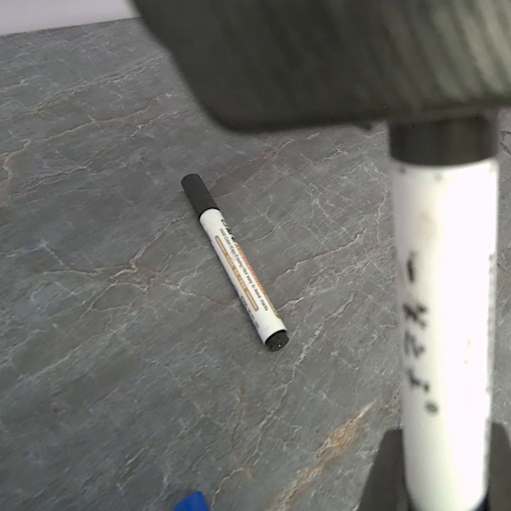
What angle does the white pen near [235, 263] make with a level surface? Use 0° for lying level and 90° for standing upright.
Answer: 2°.
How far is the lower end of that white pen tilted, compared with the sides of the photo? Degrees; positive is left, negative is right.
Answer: -28
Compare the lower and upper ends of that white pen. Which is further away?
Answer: Upper.
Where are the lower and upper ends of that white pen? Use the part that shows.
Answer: [280, 348] and [187, 174]
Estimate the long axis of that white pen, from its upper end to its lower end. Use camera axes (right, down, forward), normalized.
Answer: x=0.42, y=0.73, z=-0.54
